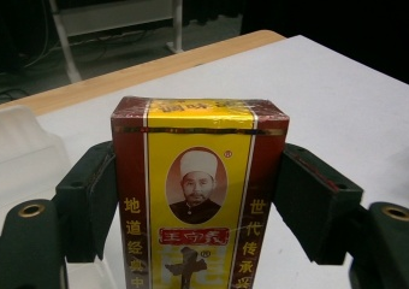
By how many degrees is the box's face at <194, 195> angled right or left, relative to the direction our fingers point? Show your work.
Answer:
Normal (right, down, forward): x=0.13, y=0.36, z=-0.92
Fingers: x=-0.13, y=-0.30, z=0.95
Result: 0 deg
